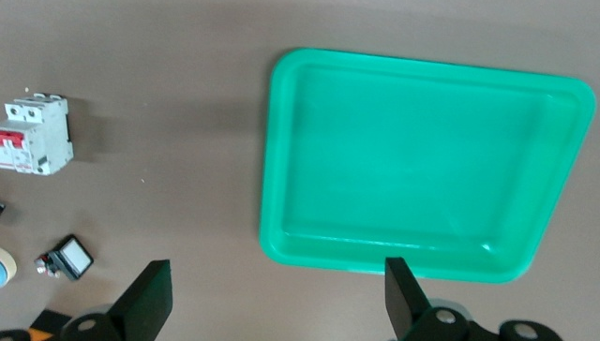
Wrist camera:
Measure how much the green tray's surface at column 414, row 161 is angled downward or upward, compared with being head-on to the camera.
down by 26 degrees
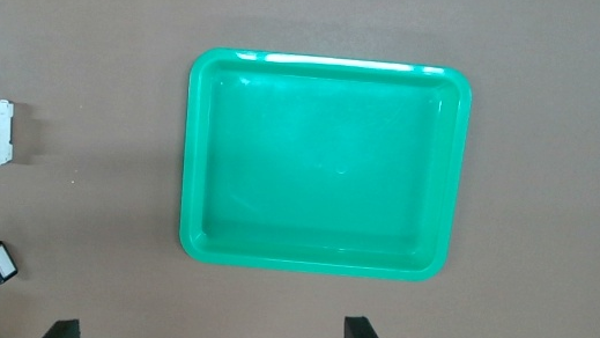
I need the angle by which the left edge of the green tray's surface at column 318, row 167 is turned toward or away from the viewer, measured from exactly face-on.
toward by 8 degrees
